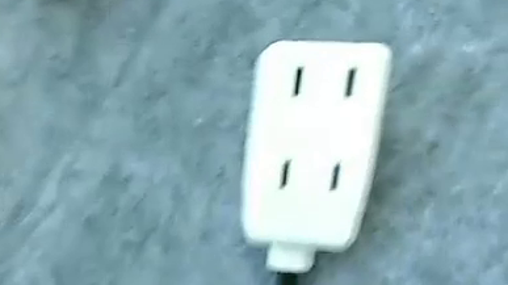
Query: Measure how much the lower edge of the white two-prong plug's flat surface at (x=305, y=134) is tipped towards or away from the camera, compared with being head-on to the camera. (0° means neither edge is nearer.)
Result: 4 degrees towards
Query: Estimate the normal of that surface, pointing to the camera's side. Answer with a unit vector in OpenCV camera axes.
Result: (0.00, -0.06, -1.00)
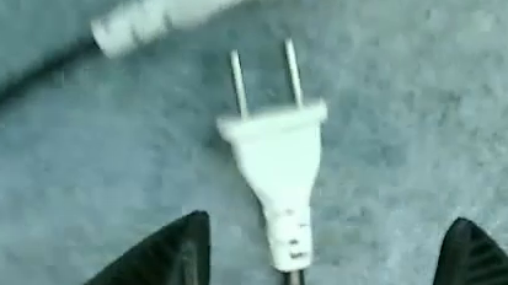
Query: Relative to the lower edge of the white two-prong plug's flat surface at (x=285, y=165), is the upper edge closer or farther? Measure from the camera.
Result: closer
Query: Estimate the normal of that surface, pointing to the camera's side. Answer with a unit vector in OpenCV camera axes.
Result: (0.22, 0.18, -0.96)
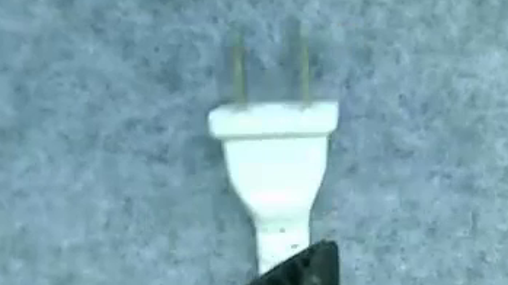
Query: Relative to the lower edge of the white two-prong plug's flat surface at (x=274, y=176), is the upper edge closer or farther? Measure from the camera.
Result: closer
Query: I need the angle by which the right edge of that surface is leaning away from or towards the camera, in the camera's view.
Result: 3 degrees towards
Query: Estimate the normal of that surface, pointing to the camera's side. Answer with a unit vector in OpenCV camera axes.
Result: (-0.09, 0.30, -0.95)
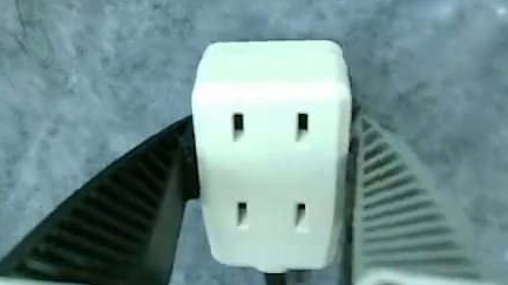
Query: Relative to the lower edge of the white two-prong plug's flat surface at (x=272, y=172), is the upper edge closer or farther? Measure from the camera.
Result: closer
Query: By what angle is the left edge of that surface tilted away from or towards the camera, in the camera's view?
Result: 4 degrees away
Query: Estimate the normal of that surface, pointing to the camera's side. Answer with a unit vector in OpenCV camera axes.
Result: (-0.08, 0.56, -0.82)
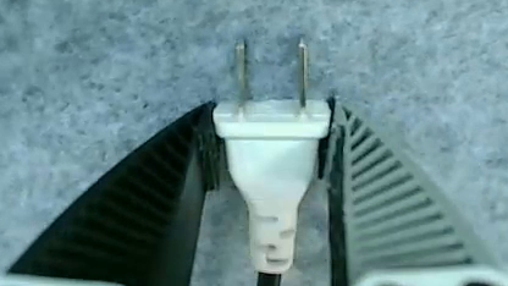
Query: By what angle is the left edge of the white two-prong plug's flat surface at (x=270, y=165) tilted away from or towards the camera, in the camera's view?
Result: 0 degrees
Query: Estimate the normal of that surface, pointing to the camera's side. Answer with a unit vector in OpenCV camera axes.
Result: (-0.03, 0.56, -0.83)
